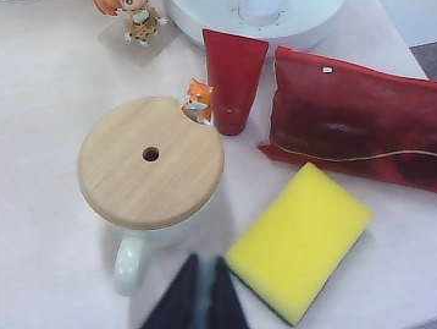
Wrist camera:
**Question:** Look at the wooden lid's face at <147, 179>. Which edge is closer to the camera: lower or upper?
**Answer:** Lower

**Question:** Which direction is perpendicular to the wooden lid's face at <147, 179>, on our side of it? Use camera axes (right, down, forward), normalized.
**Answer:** [0.02, -0.45, -0.89]

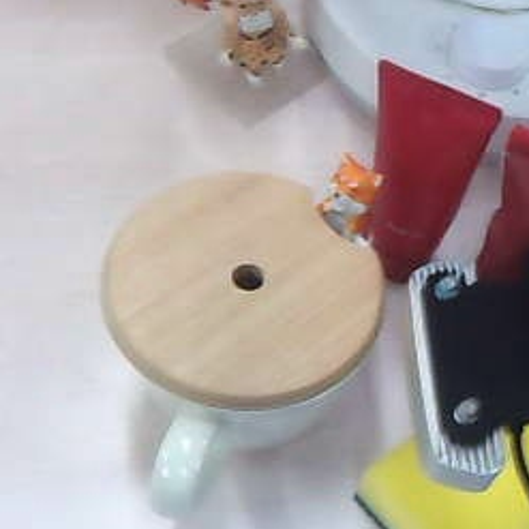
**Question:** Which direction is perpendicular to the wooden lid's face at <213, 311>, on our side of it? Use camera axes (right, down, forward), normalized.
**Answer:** [0.04, -0.53, -0.85]

